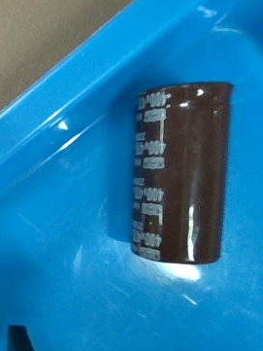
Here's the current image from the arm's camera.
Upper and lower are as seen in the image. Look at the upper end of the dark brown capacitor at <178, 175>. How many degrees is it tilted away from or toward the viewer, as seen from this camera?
4 degrees toward the viewer

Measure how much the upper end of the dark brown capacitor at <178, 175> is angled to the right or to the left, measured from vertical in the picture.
4 degrees to the right

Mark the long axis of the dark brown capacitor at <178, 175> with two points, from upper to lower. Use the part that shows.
<185, 83> and <172, 262>

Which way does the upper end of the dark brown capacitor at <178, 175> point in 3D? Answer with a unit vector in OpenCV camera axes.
[0.03, -1.00, -0.07]

